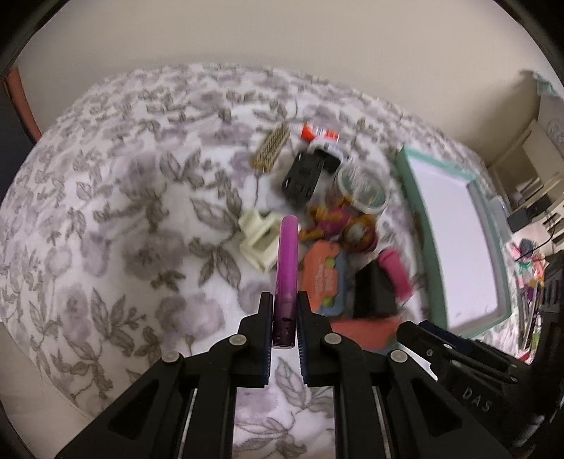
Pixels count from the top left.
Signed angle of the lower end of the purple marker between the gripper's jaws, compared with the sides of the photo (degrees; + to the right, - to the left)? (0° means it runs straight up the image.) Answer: -3
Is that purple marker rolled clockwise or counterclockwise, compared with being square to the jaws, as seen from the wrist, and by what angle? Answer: CW by 4°
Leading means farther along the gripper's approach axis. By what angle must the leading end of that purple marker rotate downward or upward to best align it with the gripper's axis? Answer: turn it down by 58°
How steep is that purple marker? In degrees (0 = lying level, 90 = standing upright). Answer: 6°
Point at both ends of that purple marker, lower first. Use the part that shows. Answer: [283, 348] and [290, 215]
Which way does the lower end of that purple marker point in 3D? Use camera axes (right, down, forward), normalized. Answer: [-0.05, 0.94, -0.35]
